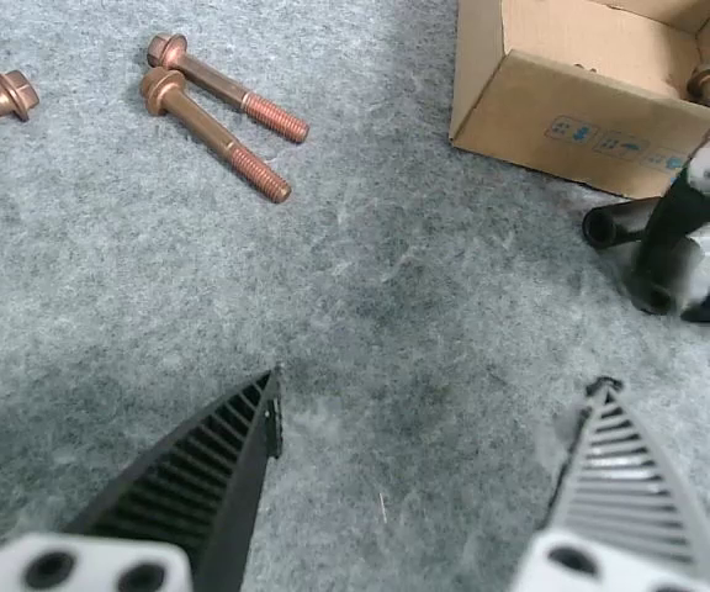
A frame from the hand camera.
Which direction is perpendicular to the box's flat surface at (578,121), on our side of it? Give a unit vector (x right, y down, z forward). x=-0.14, y=0.86, z=-0.49
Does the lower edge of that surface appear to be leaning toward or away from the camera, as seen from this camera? away from the camera
